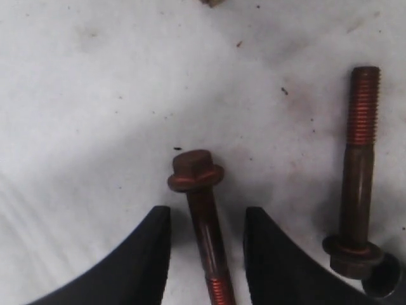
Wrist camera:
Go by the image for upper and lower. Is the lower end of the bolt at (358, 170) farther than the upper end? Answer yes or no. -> yes
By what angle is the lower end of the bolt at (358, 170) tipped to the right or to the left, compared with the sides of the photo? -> left by 5°
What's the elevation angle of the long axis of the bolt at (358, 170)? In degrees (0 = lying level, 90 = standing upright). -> 4°
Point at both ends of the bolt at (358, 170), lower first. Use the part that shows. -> (350, 278) and (366, 67)
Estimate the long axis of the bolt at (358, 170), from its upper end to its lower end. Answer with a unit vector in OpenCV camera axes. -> (-0.01, 0.98, 0.17)
